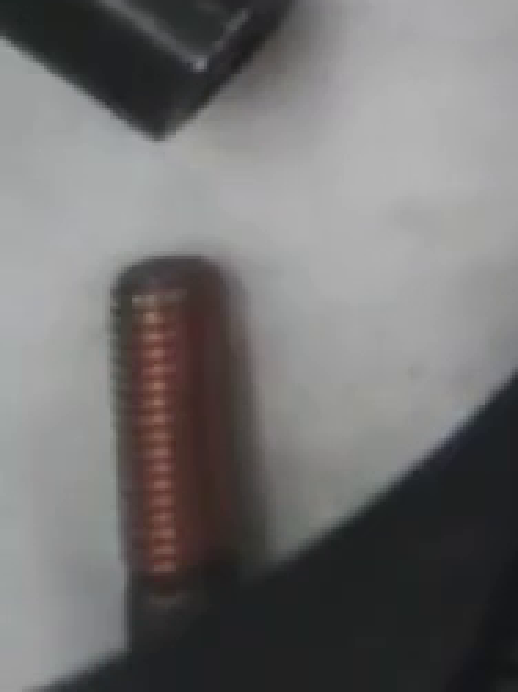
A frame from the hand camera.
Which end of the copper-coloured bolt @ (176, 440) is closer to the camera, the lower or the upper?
the upper end
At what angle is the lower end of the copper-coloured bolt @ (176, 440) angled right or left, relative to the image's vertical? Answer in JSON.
{"direction": "right", "degrees": 2}
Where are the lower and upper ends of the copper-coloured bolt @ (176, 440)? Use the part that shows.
(184, 631) and (169, 259)
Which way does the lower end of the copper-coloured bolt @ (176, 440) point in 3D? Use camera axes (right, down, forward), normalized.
x=0.08, y=0.94, z=0.32
